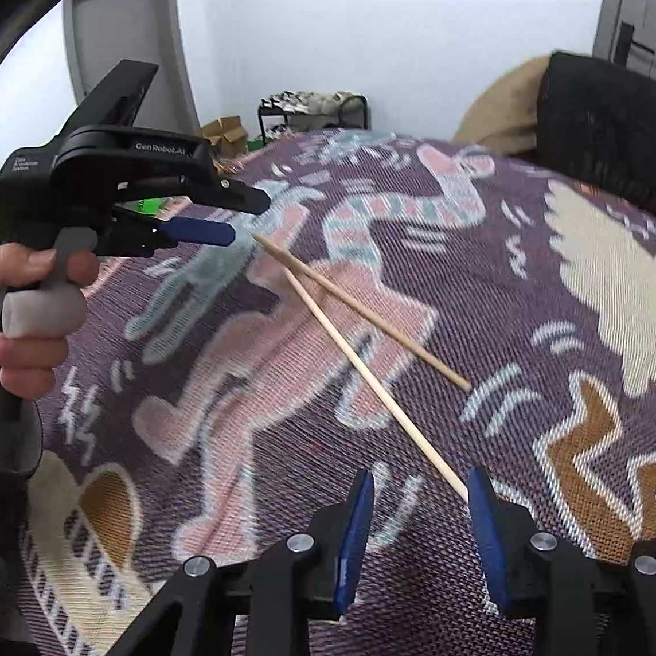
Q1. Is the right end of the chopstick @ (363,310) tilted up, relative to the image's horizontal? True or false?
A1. False.

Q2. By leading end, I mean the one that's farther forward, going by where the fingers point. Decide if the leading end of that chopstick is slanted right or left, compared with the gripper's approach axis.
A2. Left.

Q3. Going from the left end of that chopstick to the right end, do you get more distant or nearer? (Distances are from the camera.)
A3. Nearer.

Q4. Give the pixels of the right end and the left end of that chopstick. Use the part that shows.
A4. (471,389) and (253,235)

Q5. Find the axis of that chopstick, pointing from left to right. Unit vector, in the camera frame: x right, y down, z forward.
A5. (0.64, 0.51, -0.58)

